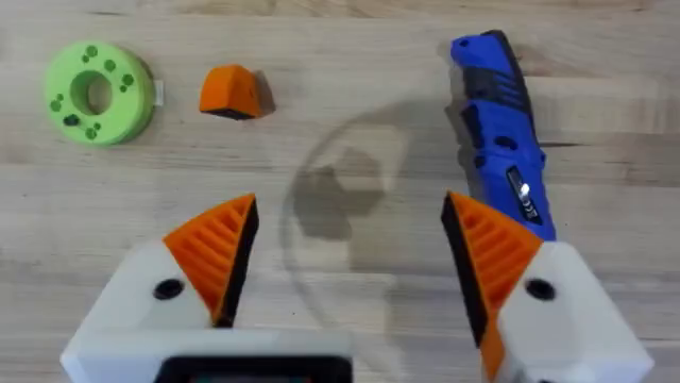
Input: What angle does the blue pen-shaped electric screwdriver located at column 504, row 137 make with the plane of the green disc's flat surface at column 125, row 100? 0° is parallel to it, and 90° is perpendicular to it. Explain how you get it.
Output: Ends: upper column 478, row 30; lower column 530, row 244
Axis, lower to upper (right, down, forward): x=-0.24, y=-0.97, z=-0.02
Other normal: x=-0.07, y=0.11, z=-0.99
Result: 4 deg
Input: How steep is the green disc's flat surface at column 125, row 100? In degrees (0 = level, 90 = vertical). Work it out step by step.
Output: Normal (right, down, forward): x=-0.07, y=0.11, z=-0.99
Up: x=-0.06, y=0.11, z=-0.99
Result: 0 deg
